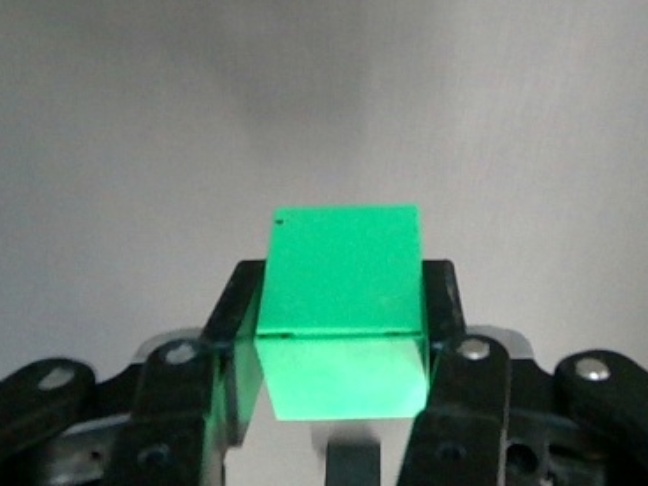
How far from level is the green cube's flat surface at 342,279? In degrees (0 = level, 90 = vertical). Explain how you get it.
Normal (right, down, forward): [-0.10, -0.65, -0.75]
Up: [-0.06, 0.81, -0.59]
Result: 85 degrees
